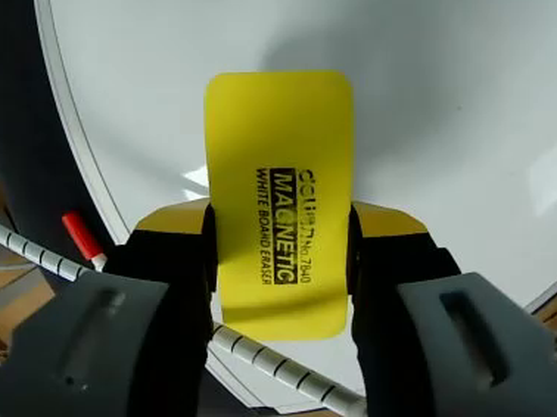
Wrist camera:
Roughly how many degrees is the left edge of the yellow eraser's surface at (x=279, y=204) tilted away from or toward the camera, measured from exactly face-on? 1° away from the camera
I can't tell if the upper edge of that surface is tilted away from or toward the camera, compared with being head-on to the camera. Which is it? Toward the camera
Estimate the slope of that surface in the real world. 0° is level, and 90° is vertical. 5°
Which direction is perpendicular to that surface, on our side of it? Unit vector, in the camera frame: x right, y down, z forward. x=-0.01, y=0.32, z=-0.95
